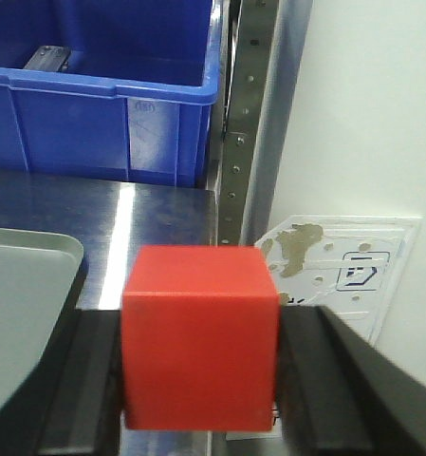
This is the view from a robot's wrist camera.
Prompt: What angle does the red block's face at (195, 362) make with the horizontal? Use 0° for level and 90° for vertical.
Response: 72°

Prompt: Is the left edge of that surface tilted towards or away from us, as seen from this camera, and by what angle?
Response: 2° towards us

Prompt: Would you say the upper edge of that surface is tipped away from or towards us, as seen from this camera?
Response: towards us

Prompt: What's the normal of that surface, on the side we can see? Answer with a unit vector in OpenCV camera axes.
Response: [0.07, 0.30, -0.95]

